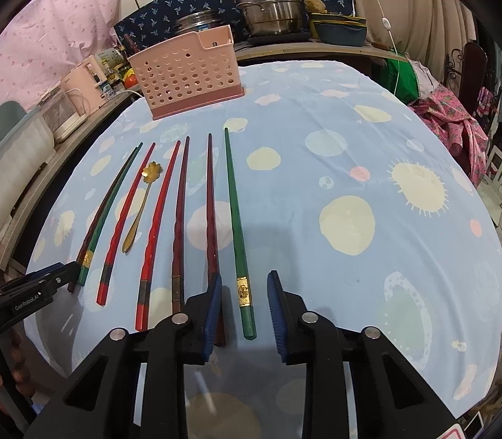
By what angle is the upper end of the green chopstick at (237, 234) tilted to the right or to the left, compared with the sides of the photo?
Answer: to the left by 6°
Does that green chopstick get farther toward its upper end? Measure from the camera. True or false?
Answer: true
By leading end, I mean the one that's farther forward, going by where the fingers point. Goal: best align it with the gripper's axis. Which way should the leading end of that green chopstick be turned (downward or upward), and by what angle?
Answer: turn it downward by 39°
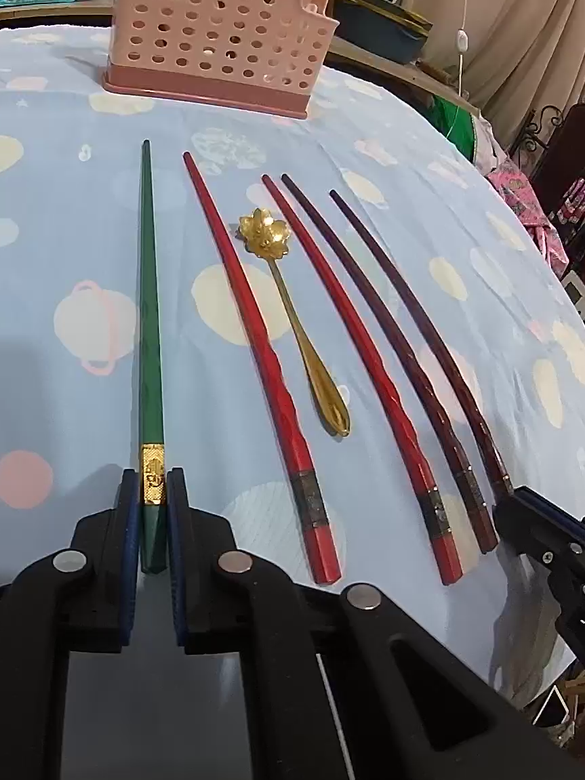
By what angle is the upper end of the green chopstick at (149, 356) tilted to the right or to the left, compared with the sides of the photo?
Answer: to the left by 1°
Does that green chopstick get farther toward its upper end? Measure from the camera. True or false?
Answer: true
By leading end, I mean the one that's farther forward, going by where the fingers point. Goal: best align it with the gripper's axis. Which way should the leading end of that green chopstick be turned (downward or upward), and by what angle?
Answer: turn it downward by 42°
